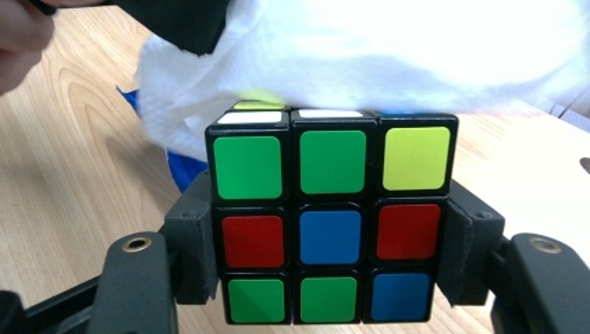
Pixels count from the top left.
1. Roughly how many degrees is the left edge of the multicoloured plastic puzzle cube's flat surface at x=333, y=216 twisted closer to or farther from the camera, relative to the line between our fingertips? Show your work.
Normal (right, down, forward): [0.03, 0.26, -0.96]
Line between the fingertips: [1.00, 0.01, 0.01]
Result: 1° closer to the camera
